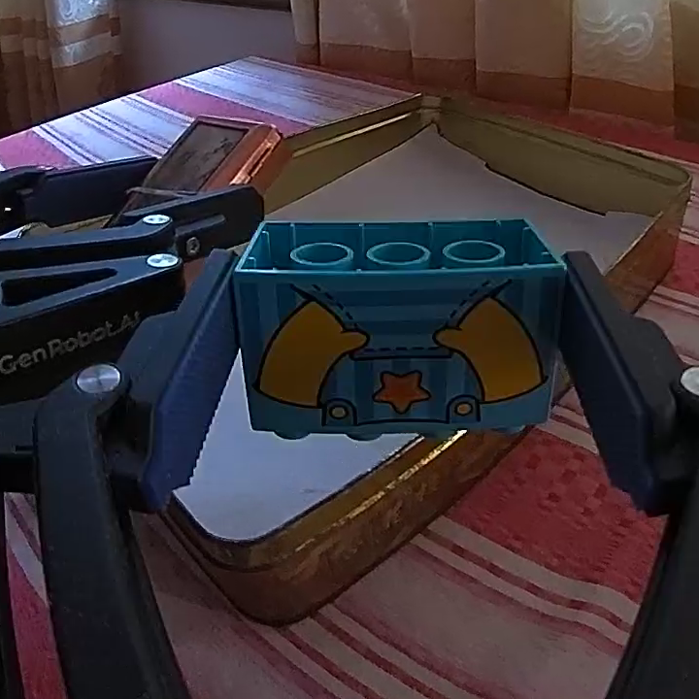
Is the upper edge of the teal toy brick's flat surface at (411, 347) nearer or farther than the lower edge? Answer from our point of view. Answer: Nearer
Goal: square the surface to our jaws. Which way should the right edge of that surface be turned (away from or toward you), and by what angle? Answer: Turn it toward me by 1 degree
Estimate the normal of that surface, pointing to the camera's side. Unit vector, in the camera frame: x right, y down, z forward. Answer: x=-0.05, y=0.41, z=-0.91
